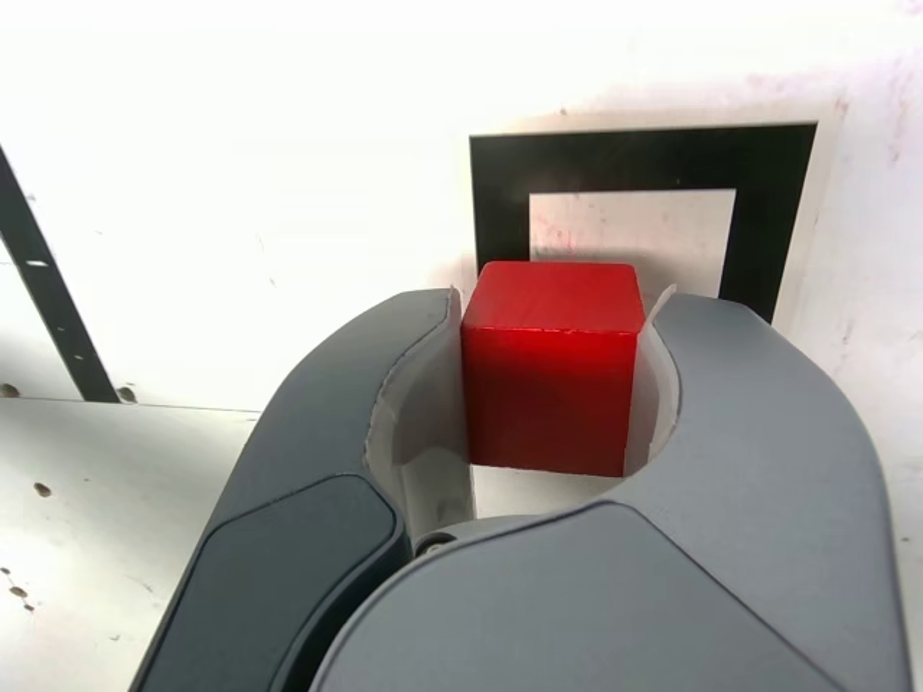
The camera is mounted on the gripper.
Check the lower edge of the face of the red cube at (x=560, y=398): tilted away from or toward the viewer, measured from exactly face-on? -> Away.
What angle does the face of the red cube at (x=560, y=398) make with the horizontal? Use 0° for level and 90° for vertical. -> 8°.
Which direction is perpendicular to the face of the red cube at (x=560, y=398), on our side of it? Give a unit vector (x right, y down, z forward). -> x=-0.21, y=0.39, z=-0.90
